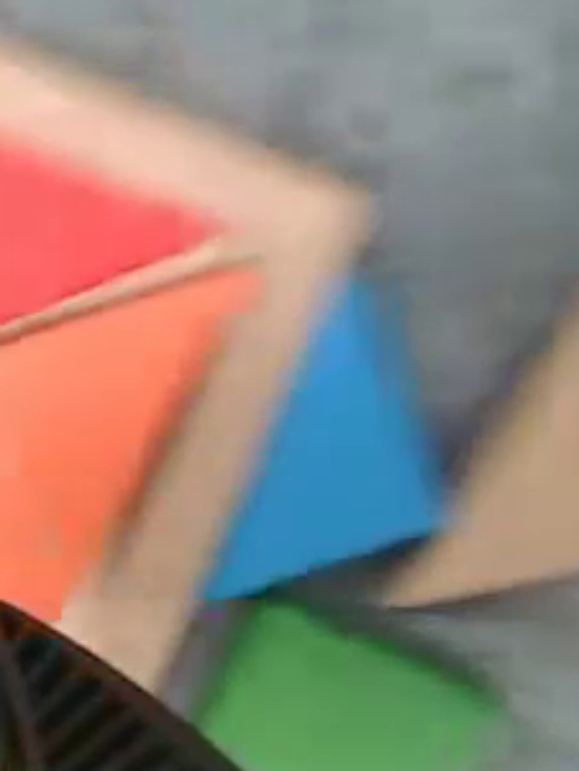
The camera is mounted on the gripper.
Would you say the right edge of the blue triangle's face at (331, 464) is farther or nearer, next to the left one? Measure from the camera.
Farther.

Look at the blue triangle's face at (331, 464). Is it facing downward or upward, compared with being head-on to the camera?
Downward.

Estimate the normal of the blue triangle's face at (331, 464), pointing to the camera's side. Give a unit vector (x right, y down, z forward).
(0.19, 0.16, -0.97)

